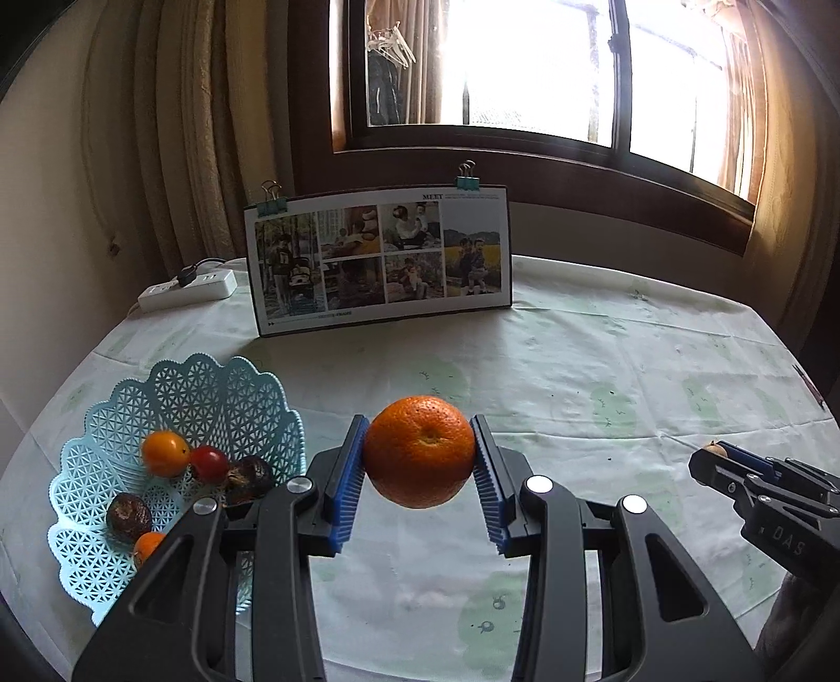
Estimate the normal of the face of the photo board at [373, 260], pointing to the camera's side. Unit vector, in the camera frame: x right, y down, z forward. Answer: [0.19, 0.30, -0.93]
